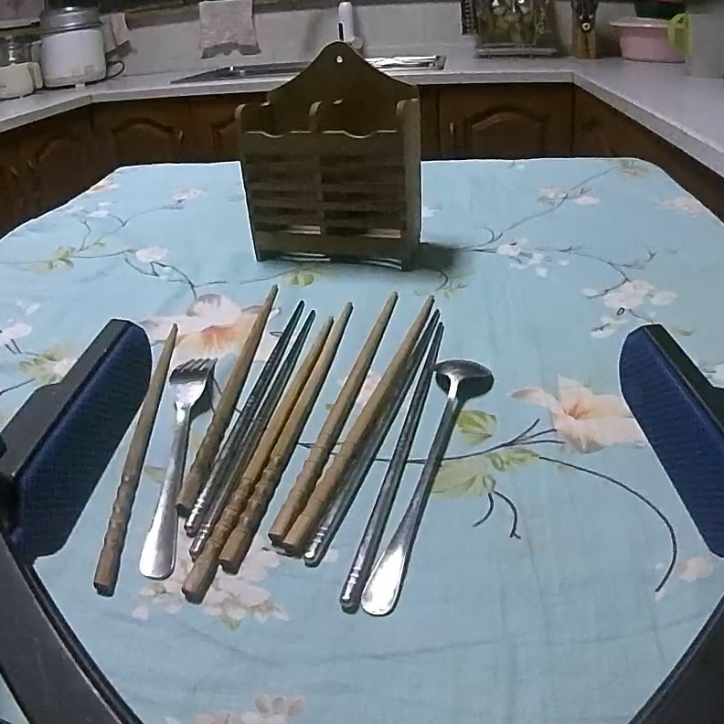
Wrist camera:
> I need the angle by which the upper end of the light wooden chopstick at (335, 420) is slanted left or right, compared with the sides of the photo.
right by 26 deg
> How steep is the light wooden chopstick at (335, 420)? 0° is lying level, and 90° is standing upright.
1 deg
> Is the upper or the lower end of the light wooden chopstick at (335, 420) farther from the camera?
upper
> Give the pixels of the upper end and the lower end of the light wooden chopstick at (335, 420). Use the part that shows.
(395, 293) and (274, 544)
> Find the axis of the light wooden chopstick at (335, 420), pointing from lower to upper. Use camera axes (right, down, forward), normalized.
(0.26, -0.56, 0.78)
